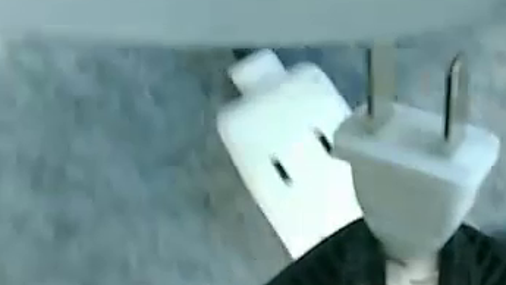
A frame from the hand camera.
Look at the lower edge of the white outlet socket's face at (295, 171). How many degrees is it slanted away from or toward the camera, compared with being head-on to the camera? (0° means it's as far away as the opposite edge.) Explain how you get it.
Normal (right, down, forward): [-0.16, 0.05, -0.99]
Result: 5 degrees away
